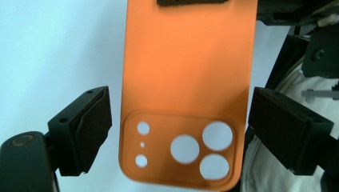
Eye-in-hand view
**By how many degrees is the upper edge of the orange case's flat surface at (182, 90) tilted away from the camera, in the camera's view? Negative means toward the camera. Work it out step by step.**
Normal (right, down, forward): x=-0.09, y=0.05, z=-1.00
Result: -1

